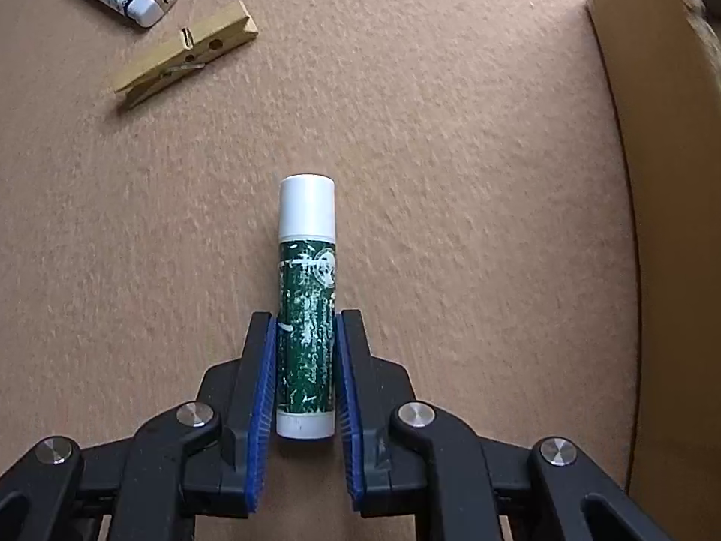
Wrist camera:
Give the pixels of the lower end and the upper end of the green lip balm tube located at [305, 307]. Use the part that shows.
[302, 439] and [307, 174]
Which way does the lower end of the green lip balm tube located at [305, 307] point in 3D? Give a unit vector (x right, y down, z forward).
x=0.00, y=1.00, z=-0.07
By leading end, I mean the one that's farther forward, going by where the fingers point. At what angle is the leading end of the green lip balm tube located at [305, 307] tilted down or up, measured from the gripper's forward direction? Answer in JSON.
{"direction": "up", "degrees": 63}
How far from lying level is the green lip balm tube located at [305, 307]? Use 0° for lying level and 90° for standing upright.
5°
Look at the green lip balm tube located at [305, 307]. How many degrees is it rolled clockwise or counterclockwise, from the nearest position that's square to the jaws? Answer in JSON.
{"direction": "clockwise", "degrees": 1}
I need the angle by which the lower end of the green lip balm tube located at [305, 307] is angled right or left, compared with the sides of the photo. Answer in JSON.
{"direction": "left", "degrees": 1}
